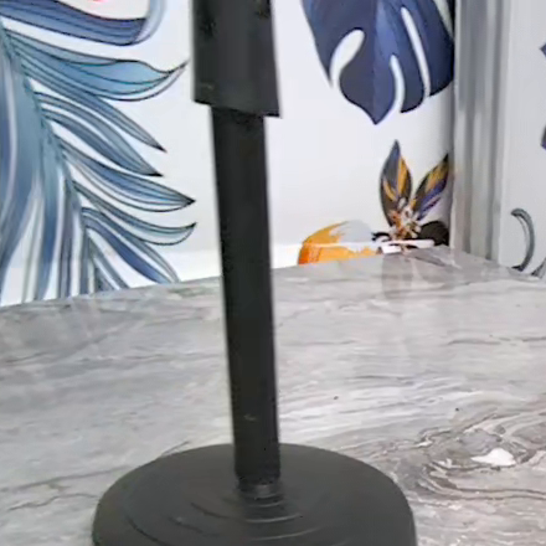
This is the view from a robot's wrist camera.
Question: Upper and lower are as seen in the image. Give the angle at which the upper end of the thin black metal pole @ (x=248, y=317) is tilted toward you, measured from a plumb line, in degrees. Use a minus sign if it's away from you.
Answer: -5

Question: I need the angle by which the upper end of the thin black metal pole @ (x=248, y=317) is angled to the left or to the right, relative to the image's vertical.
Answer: left by 3 degrees

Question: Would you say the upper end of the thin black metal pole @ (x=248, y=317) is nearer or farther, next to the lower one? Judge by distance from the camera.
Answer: nearer

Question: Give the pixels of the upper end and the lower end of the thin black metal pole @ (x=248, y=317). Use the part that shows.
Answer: (x=236, y=109) and (x=258, y=497)

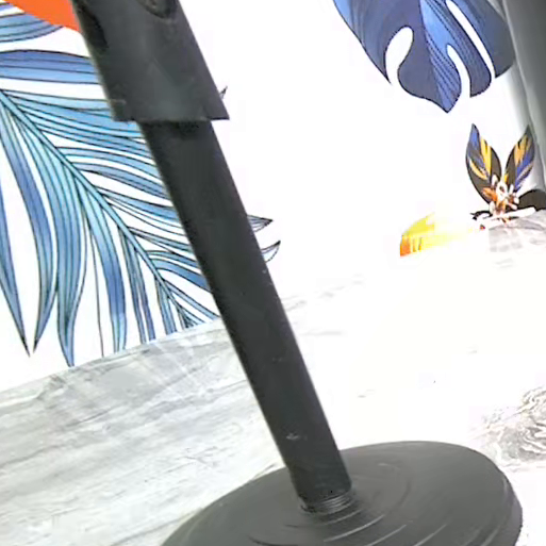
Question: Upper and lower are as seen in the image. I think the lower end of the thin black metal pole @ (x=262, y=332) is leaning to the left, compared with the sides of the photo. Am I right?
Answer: no

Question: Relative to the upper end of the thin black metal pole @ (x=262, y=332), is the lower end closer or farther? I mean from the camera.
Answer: farther

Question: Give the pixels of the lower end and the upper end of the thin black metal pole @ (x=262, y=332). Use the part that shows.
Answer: (x=333, y=509) and (x=178, y=121)

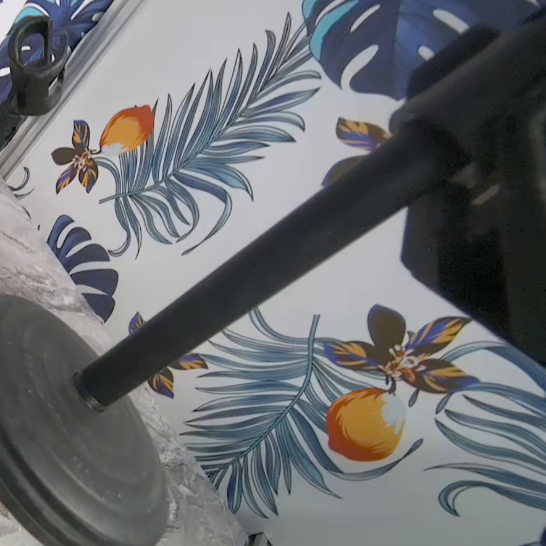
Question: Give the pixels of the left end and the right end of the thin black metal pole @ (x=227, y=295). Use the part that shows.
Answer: (x=83, y=397) and (x=449, y=138)

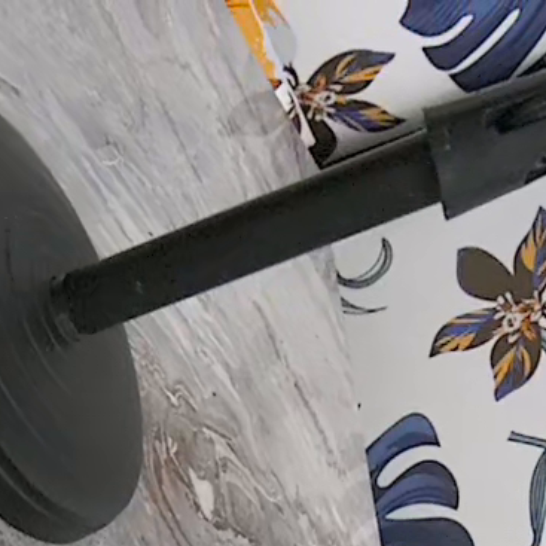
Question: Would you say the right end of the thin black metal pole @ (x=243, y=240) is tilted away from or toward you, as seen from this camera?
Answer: toward

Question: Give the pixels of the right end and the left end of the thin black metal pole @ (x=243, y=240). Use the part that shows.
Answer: (x=436, y=164) and (x=56, y=313)

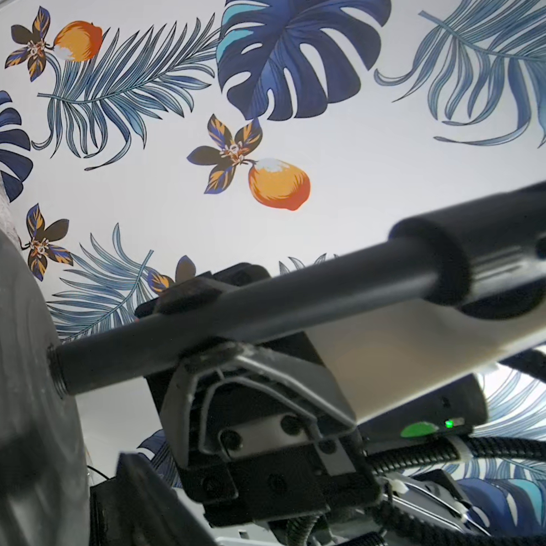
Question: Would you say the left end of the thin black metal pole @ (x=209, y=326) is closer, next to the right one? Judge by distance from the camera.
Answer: yes

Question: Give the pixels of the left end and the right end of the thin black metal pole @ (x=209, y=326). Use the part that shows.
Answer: (x=53, y=373) and (x=436, y=257)

